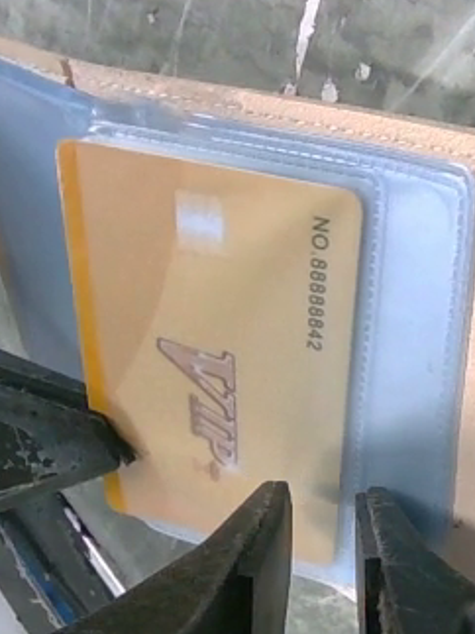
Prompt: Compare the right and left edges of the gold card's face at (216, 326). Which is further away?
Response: the left edge

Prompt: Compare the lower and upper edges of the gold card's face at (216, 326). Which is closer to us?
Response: the upper edge

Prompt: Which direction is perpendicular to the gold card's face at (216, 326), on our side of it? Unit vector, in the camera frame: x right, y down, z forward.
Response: x=-0.44, y=0.45, z=-0.78

